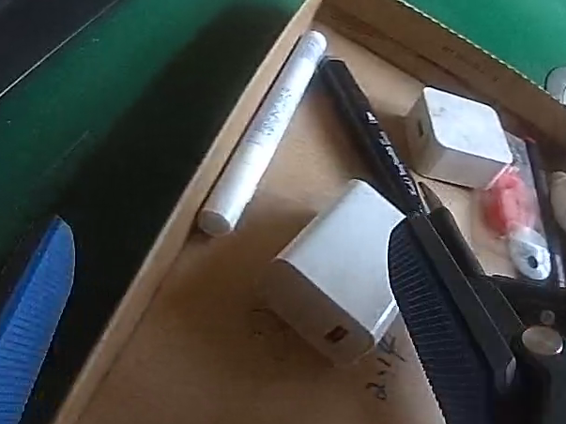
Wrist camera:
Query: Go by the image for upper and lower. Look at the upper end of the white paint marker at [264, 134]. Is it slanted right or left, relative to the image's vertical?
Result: Right.
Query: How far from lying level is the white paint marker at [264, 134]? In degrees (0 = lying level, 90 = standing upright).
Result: 0 deg.
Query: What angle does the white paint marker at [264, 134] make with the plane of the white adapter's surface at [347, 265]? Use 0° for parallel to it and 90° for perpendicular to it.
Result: 2 deg.
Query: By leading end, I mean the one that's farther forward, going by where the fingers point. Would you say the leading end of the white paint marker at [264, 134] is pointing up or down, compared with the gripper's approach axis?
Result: Up.
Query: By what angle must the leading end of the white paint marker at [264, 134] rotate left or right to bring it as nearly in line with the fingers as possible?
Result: Turn it 22 deg left.
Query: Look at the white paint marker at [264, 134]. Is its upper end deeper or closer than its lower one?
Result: Deeper.
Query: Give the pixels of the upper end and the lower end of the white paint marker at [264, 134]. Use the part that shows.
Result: [317, 31] and [210, 236]
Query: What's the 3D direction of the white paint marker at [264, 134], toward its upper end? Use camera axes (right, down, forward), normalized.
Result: (0.29, -0.68, 0.67)
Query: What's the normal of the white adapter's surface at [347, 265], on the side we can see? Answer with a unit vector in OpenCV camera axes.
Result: (0.40, -0.52, -0.76)
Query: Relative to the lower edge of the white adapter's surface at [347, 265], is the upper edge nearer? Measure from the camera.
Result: No.
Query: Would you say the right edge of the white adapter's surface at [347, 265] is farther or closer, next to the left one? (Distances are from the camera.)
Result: Farther.
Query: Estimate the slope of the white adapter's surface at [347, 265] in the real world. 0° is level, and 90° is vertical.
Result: 3 deg.
